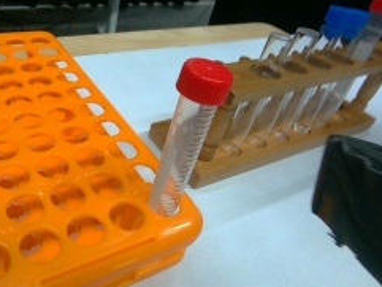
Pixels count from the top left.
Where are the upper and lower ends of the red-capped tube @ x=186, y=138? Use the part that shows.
x=212, y=60 and x=160, y=214

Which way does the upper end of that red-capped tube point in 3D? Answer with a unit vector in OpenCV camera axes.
(0.27, -0.77, -0.57)

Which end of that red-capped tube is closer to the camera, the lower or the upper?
Upper

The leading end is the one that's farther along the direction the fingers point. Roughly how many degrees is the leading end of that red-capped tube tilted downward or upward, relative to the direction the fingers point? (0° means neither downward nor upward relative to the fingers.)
Down by 70 degrees

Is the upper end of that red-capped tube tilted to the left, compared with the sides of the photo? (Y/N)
N

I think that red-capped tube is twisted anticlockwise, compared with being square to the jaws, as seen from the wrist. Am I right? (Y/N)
N

